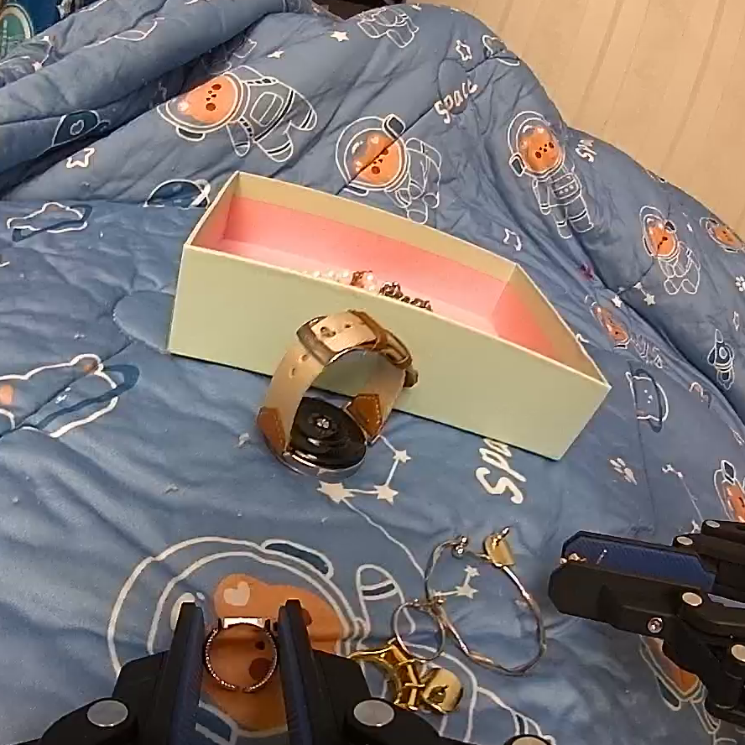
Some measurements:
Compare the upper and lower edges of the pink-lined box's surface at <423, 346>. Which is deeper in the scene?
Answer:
Lower.
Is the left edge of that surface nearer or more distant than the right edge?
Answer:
Nearer.
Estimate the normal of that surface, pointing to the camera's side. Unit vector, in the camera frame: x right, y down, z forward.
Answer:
[0.08, 0.56, -0.83]
